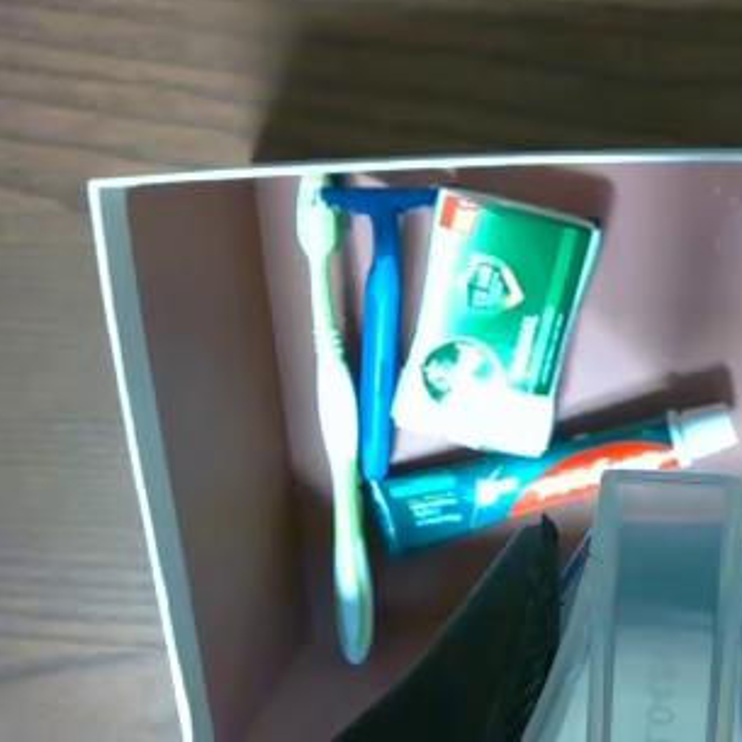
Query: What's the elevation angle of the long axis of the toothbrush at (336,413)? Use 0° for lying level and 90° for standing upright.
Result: 2 degrees
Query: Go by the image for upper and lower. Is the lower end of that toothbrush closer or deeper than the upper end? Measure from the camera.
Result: deeper
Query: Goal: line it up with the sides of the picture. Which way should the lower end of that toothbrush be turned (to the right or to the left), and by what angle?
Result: turn it 6 degrees left
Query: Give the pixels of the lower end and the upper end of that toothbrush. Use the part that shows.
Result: (363,662) and (312,176)
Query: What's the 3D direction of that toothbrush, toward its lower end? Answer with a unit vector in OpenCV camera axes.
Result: (0.09, 0.95, 0.31)
